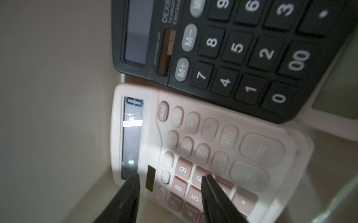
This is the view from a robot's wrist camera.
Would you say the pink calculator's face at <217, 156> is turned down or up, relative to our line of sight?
down
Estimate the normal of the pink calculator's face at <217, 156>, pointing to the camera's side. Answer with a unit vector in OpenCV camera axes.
x=-0.36, y=0.24, z=-0.90
